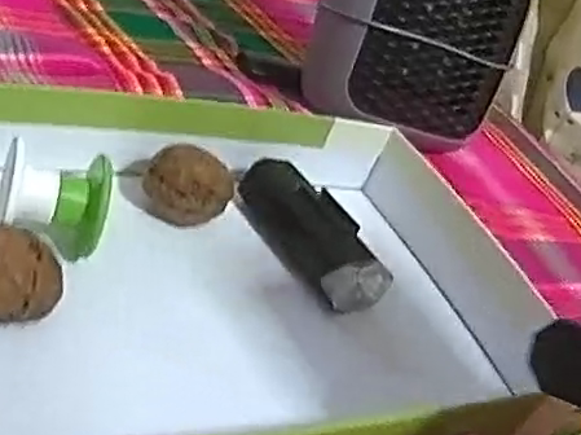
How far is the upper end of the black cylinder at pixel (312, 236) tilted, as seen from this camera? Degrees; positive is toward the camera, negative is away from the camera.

-25

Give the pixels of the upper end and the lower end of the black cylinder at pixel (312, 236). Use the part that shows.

(250, 166) and (371, 307)

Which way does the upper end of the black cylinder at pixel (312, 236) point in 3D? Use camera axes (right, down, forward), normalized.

[-0.60, -0.67, 0.45]

